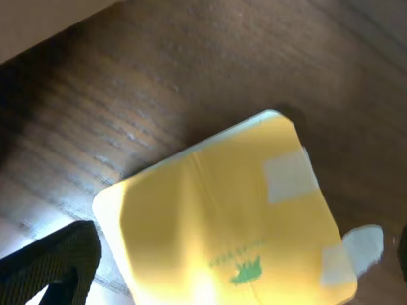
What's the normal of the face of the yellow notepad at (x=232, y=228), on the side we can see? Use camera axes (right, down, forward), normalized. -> [0.01, 0.05, -1.00]
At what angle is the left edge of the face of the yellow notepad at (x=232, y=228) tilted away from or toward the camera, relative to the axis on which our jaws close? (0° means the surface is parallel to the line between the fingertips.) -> 8 degrees toward the camera.
